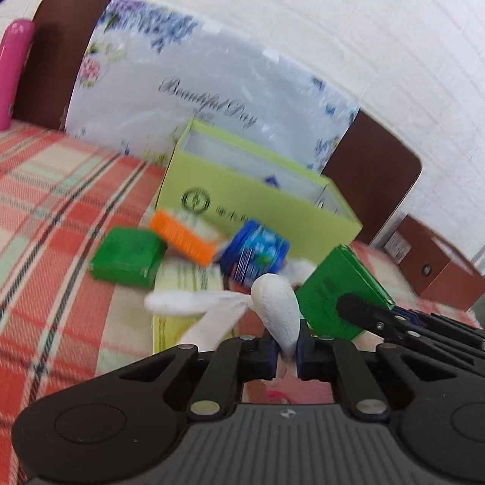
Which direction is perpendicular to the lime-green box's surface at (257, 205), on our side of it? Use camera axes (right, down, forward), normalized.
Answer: x=0.04, y=0.62, z=-0.79
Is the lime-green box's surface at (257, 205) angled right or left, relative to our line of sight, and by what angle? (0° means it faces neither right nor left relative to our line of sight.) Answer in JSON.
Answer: {"direction": "right", "degrees": 5}
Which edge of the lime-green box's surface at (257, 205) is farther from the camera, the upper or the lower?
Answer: lower
